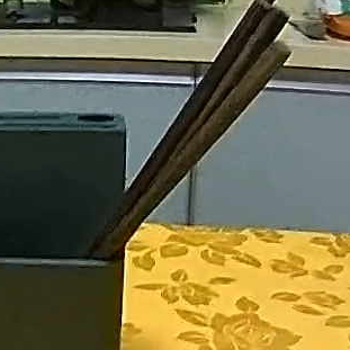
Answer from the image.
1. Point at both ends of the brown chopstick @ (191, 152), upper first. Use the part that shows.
(284, 43) and (96, 261)
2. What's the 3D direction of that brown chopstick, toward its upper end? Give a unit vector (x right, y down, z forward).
[0.58, -0.66, -0.48]
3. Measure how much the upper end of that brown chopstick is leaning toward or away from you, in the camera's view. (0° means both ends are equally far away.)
27 degrees toward
